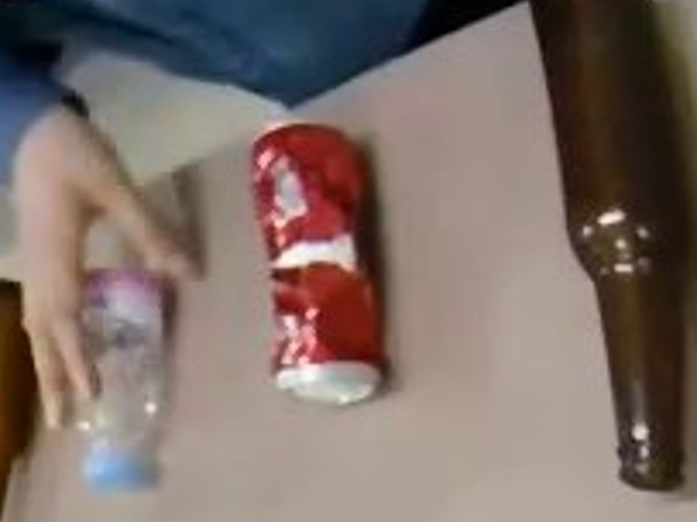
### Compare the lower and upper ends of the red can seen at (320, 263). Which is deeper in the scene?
Upper.

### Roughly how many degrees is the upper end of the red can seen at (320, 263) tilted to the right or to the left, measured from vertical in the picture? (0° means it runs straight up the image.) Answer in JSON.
{"direction": "left", "degrees": 8}

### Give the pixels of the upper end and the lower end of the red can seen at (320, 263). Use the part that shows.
(298, 124) and (336, 403)

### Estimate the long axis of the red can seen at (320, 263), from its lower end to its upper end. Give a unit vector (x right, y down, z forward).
(-0.09, -0.91, 0.41)

